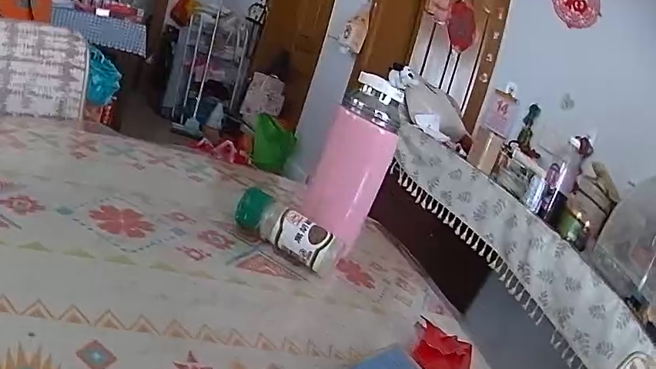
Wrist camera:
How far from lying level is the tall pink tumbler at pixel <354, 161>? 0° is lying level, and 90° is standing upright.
88°.
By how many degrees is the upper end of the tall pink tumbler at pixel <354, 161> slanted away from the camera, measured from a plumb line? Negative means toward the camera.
2
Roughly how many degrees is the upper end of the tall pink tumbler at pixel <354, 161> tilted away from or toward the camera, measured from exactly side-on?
7° toward the camera.
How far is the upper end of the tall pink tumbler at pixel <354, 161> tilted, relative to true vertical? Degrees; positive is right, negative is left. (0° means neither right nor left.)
-1
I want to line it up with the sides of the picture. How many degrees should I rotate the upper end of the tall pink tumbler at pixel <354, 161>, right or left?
Turn it 20° left.
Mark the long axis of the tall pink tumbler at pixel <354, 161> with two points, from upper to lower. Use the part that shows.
<382, 77> and <320, 244>
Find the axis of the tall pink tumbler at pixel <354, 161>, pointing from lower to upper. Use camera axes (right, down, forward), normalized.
[0.40, -0.90, -0.18]
